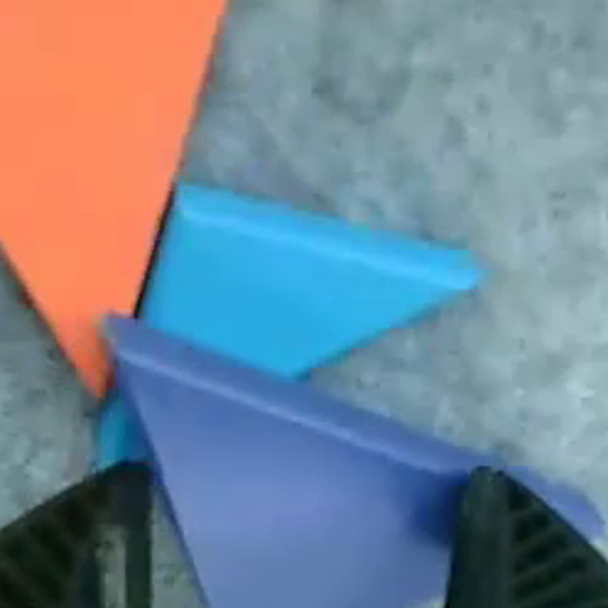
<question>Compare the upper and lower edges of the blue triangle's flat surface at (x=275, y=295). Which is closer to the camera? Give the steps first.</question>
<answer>Normal (right, down, forward): (0.11, 0.37, -0.92)
Result: upper</answer>
